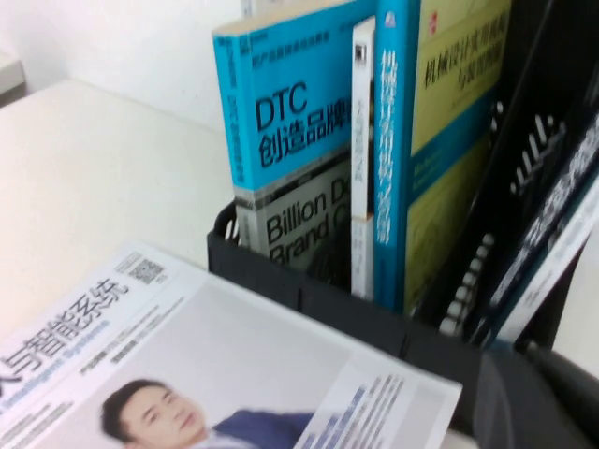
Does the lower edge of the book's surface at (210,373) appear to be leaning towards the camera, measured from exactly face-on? Yes
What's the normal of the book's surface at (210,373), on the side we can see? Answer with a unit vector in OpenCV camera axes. [0.05, -0.77, -0.64]
